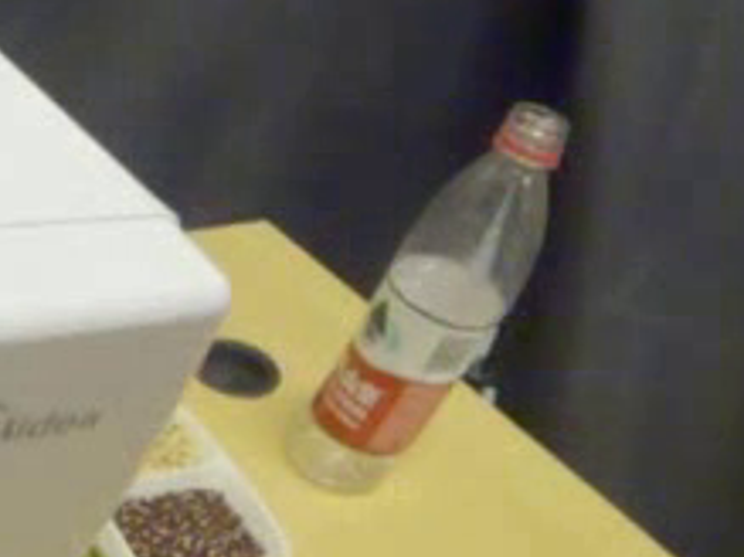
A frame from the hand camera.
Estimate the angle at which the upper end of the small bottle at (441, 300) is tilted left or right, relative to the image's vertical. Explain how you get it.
Ends: upper (543, 107); lower (315, 483)
Result: right by 31 deg
